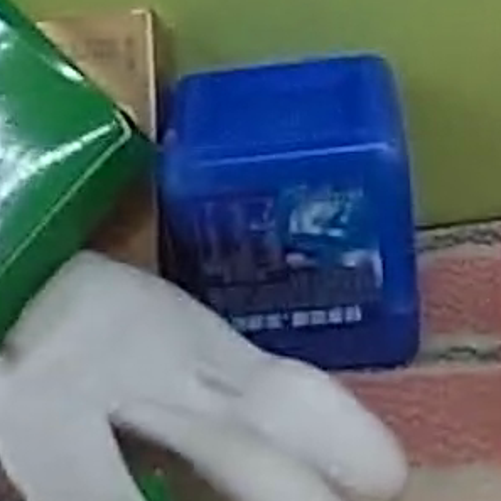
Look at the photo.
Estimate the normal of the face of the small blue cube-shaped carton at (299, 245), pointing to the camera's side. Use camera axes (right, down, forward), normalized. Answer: x=-0.06, y=0.45, z=-0.89
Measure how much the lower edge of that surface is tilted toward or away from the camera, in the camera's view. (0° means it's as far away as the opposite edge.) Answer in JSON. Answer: {"direction": "away", "degrees": 27}
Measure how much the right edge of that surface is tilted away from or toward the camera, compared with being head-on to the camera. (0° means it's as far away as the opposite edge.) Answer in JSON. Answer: {"direction": "toward", "degrees": 2}
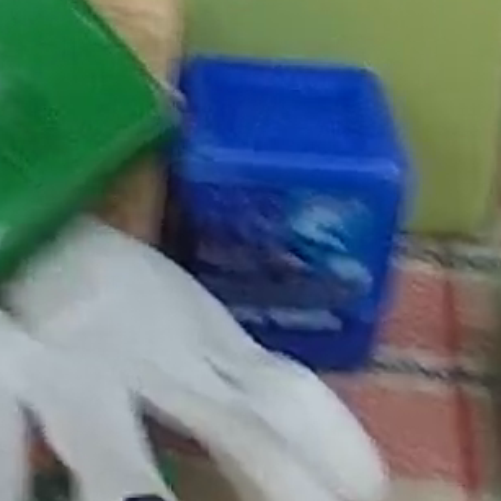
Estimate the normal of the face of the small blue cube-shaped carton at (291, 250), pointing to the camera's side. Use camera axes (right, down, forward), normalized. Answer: x=0.04, y=0.48, z=-0.87
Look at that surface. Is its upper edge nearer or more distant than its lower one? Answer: nearer
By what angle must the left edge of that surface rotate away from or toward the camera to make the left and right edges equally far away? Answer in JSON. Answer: {"turn": "away", "degrees": 4}
